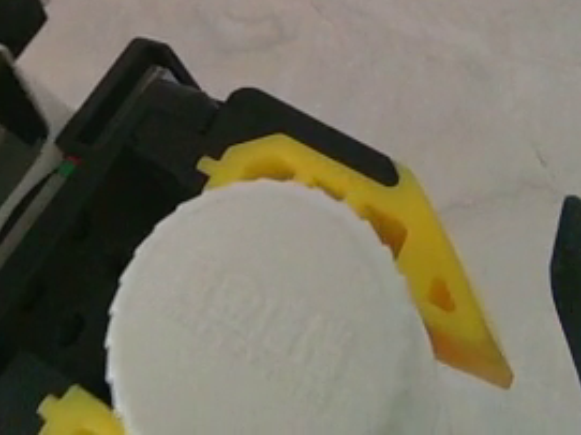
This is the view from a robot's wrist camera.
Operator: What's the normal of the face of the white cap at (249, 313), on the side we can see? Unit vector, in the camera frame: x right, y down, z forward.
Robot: x=-0.14, y=-0.34, z=-0.93
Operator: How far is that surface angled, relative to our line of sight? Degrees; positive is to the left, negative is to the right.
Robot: 11
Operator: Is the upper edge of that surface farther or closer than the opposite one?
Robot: farther
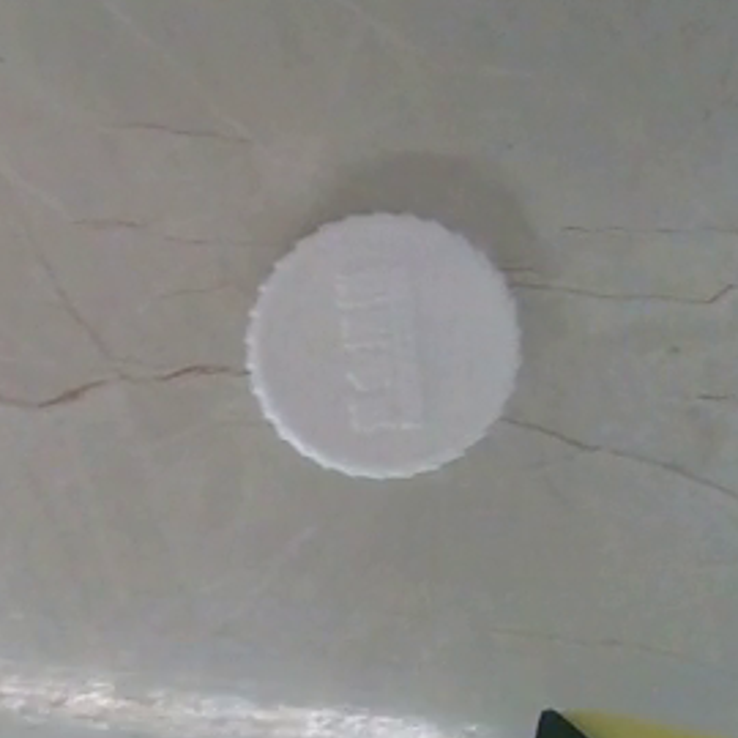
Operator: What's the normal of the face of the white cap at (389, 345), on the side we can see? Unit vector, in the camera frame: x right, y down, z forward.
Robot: x=0.00, y=0.08, z=-1.00
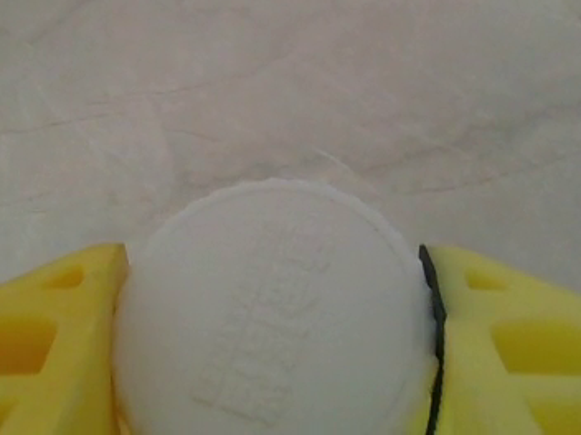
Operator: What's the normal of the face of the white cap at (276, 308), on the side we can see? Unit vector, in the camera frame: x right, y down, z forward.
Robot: x=-0.09, y=-0.45, z=-0.89
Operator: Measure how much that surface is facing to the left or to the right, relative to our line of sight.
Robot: left by 7 degrees
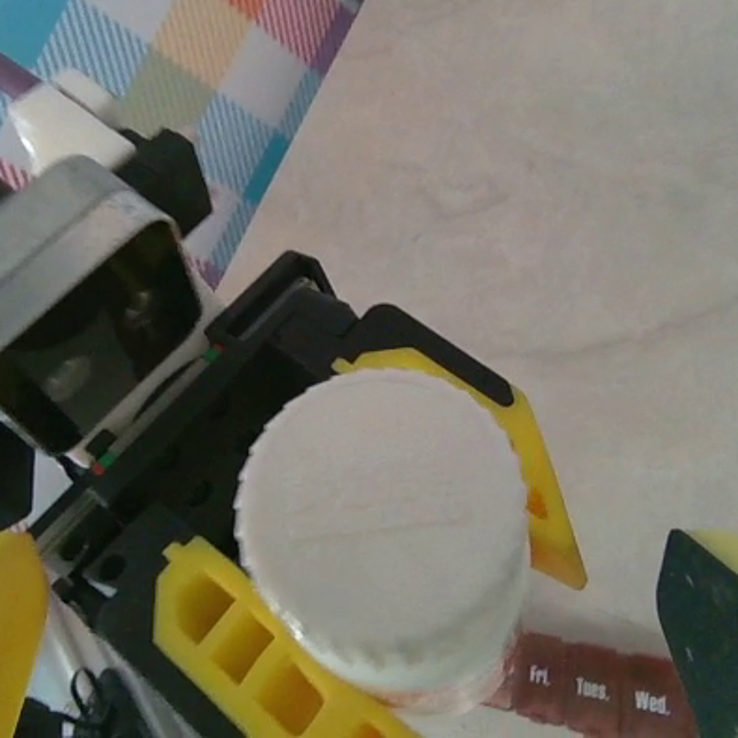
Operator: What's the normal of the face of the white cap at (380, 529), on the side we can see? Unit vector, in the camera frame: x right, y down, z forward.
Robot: x=-0.09, y=-0.48, z=-0.87
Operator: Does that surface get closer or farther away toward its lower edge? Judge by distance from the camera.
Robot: closer
